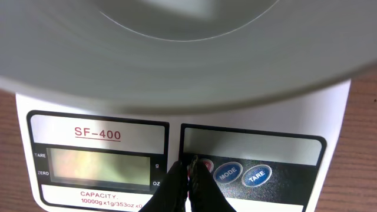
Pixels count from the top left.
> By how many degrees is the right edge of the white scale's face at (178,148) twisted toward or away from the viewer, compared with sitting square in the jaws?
2° toward
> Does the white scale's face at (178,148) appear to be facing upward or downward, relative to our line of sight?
Down
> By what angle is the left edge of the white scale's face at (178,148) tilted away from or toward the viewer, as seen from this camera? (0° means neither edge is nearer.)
6° away
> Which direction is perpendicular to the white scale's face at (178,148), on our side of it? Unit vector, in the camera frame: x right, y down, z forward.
[-0.05, 0.26, -0.97]
